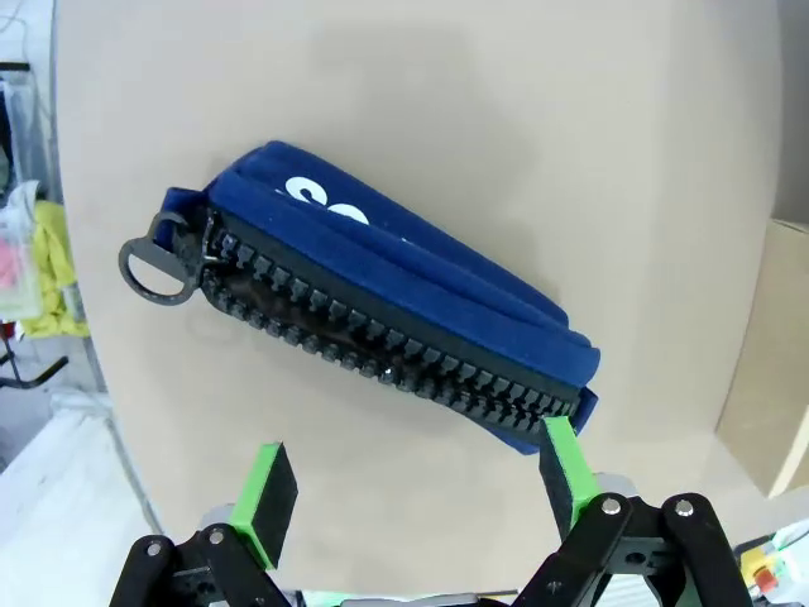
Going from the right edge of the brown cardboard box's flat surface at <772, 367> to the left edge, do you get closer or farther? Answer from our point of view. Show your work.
Normal (right, down, forward): [-1.00, 0.04, 0.02]
Result: farther

